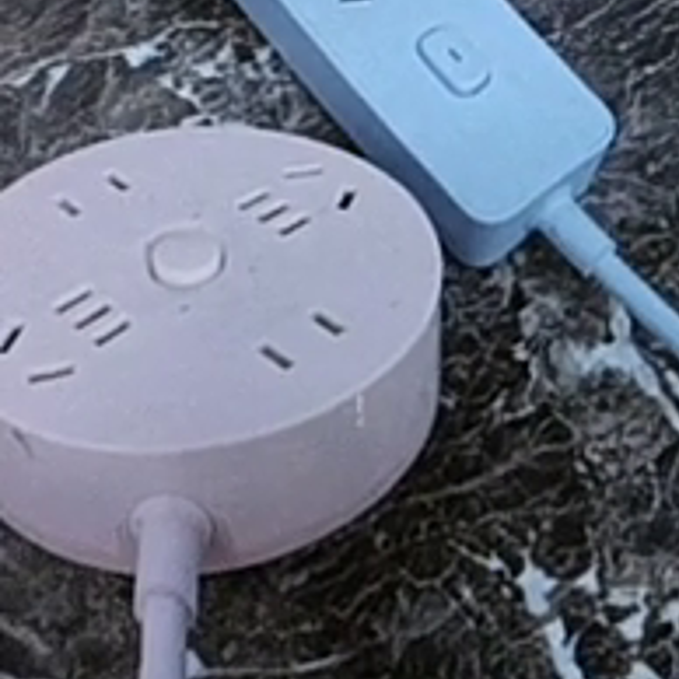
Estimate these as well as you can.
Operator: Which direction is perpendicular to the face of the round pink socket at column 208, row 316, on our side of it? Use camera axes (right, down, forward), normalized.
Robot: [0.06, -0.72, -0.69]
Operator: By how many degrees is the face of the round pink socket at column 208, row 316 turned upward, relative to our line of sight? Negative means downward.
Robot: 47
